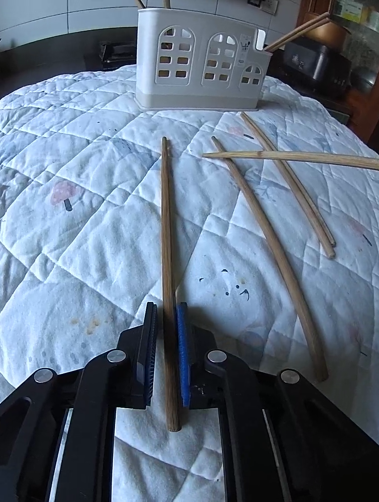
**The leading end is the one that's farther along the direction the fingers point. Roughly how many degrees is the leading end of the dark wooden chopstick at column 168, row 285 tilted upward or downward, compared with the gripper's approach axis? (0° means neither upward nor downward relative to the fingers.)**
40 degrees up

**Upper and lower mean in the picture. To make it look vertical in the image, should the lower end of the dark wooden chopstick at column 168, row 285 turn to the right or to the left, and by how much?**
Turn it 2 degrees left

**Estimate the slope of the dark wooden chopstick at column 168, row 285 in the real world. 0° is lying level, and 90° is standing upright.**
0 degrees

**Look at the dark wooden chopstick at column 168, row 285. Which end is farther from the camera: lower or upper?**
Upper

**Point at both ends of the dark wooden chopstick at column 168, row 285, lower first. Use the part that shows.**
column 173, row 431 and column 164, row 136

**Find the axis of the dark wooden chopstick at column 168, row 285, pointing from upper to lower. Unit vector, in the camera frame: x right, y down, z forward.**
[0.07, 0.83, -0.56]

